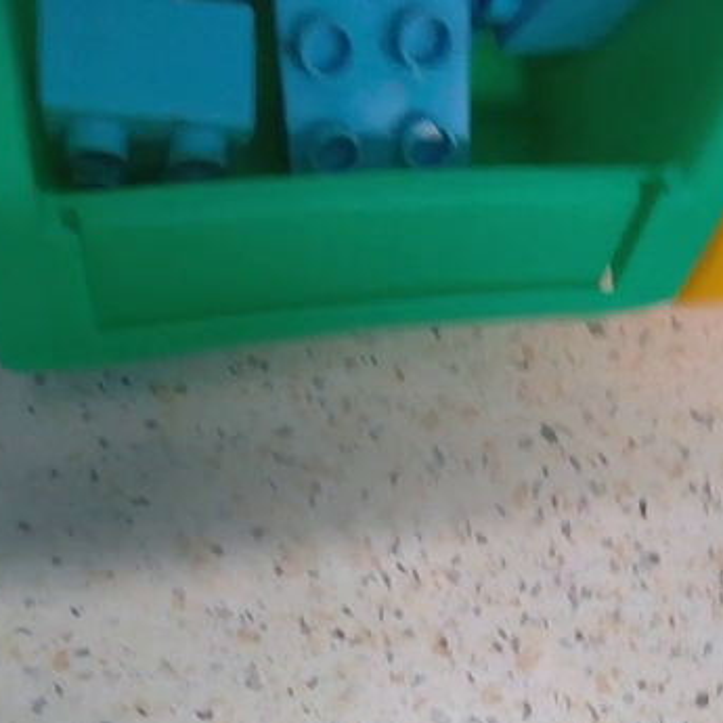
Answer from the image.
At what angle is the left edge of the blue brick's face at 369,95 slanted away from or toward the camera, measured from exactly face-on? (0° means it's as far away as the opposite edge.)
toward by 7 degrees

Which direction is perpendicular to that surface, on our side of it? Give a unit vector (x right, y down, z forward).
x=0.12, y=0.30, z=-0.95

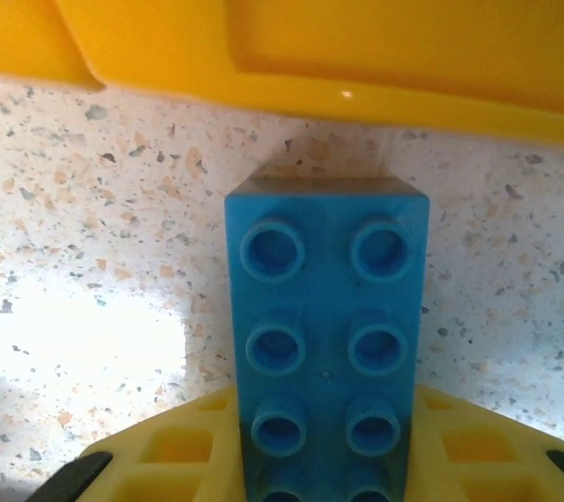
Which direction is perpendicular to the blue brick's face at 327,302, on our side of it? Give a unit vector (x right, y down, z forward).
x=-0.08, y=0.29, z=-0.95

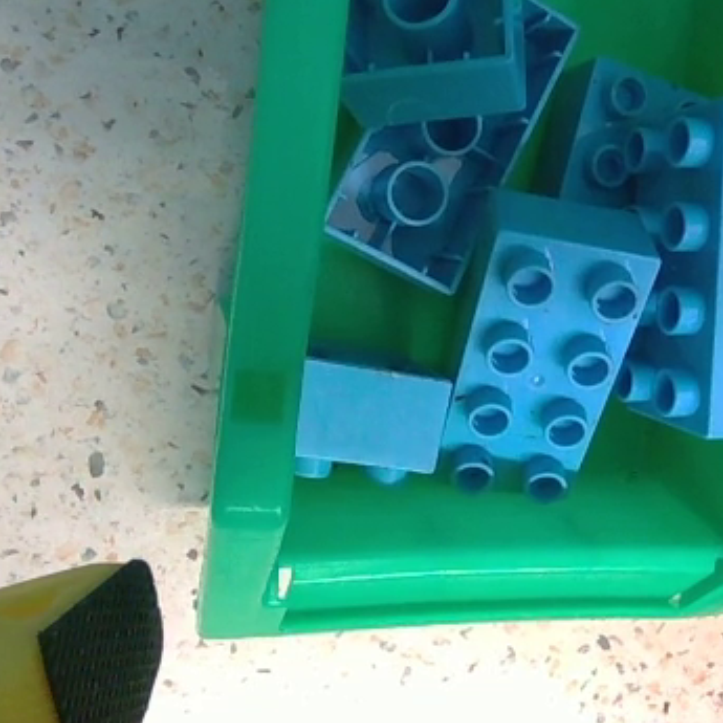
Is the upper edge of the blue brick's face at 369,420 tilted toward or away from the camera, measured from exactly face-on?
toward

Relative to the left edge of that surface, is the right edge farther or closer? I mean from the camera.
farther

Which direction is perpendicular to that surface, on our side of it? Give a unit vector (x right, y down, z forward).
x=0.22, y=0.16, z=-0.96

